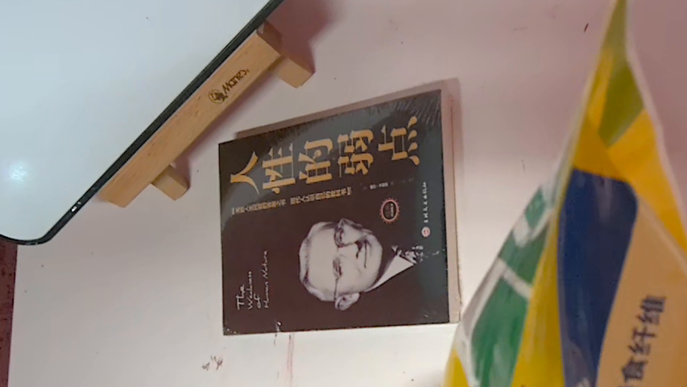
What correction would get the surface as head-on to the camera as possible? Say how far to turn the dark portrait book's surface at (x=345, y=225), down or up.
Turn it 8 degrees down

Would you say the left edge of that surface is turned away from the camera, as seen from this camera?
Yes

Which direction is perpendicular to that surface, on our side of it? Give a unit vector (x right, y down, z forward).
[-0.65, -0.15, -0.75]

